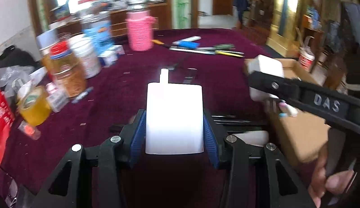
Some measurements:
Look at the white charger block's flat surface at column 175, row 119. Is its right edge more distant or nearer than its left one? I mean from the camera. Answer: more distant
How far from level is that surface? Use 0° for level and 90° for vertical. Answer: 34 deg
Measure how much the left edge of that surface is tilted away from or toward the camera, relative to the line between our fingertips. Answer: 8 deg toward the camera
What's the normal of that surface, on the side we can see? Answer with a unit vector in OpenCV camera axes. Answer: x=0.19, y=-0.17, z=-0.97
